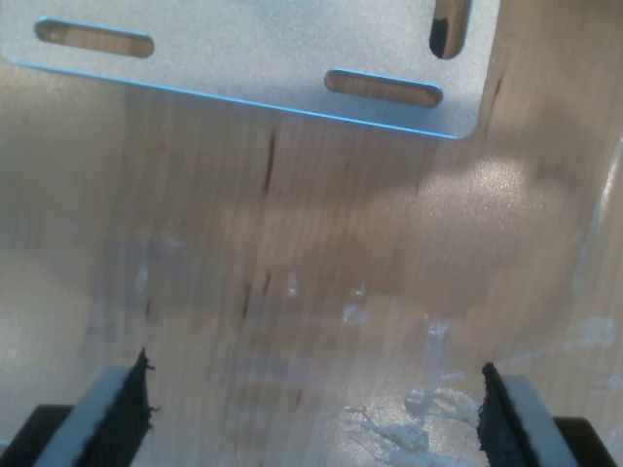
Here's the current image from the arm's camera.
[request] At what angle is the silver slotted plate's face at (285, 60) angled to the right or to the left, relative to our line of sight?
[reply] to the left by 5 degrees
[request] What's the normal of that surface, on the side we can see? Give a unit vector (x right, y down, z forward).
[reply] [-0.04, 0.19, -0.98]
